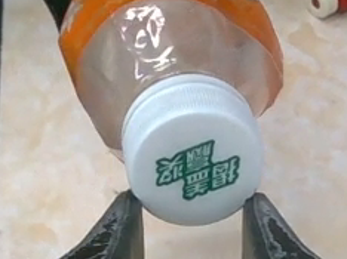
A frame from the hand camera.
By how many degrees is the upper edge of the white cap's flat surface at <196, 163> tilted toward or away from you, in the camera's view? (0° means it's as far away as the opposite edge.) Toward by 33 deg.
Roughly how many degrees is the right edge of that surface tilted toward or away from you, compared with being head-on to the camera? Away by 5 deg.
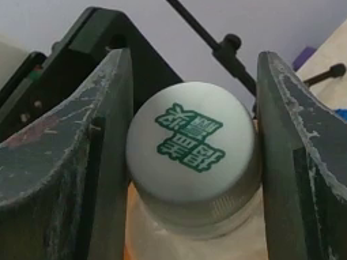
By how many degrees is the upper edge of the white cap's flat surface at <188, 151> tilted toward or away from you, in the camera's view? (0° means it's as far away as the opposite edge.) Away by 18 deg.
